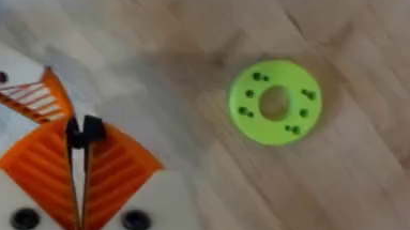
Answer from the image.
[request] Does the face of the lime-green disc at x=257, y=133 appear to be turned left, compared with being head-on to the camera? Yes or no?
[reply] No.
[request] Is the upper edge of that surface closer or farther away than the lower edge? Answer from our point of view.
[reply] Closer.
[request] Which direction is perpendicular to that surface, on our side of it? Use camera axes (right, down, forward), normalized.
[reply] x=0.17, y=0.11, z=-0.98
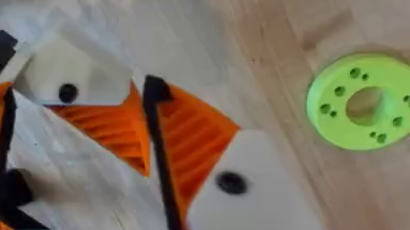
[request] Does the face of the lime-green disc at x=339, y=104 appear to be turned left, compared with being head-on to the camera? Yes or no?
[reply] No.
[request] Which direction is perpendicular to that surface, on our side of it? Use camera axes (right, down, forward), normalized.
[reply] x=0.13, y=0.37, z=-0.92
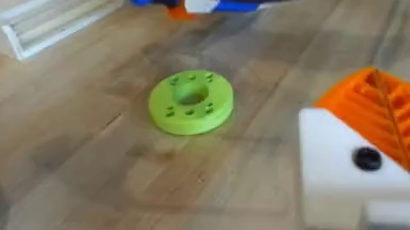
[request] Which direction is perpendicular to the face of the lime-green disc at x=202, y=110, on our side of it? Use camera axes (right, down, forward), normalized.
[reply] x=-0.14, y=-0.72, z=-0.68
